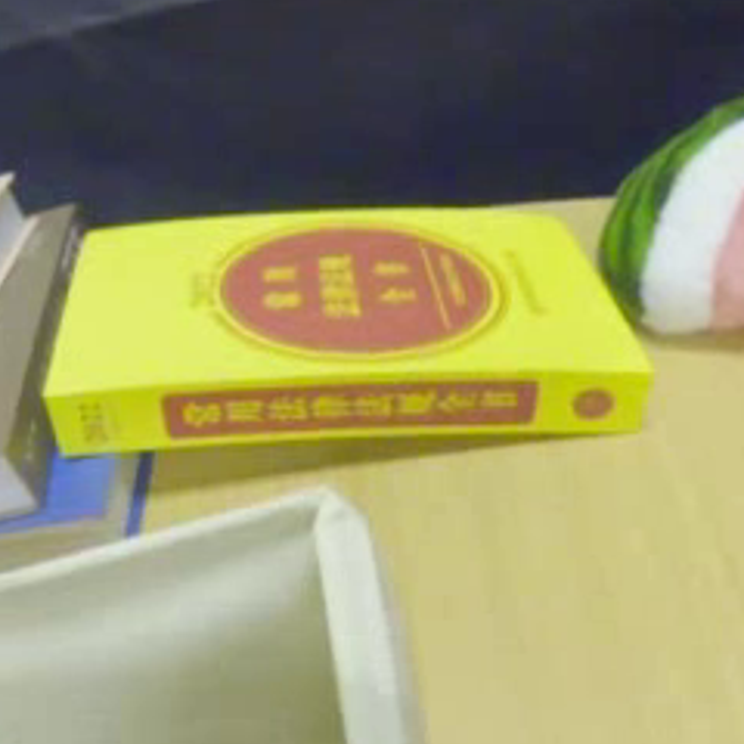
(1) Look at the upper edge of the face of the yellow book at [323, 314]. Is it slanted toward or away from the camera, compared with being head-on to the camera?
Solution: Away from the camera
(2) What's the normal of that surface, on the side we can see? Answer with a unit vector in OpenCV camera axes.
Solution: x=0.00, y=-0.79, z=-0.61
